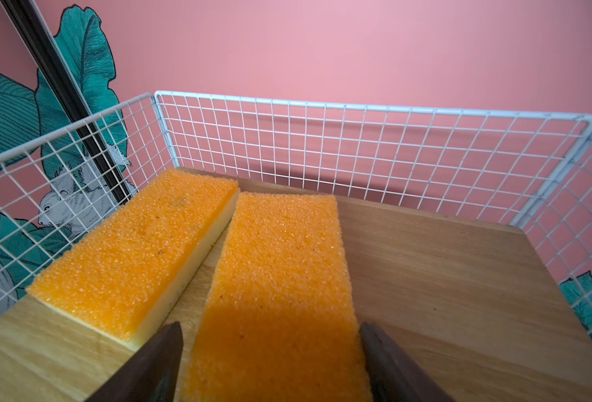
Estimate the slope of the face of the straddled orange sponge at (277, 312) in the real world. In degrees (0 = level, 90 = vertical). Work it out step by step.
Normal (right, down, forward): x=0.04, y=-0.79, z=-0.61
Up: x=0.03, y=-0.78, z=-0.62
Result: 1 degree
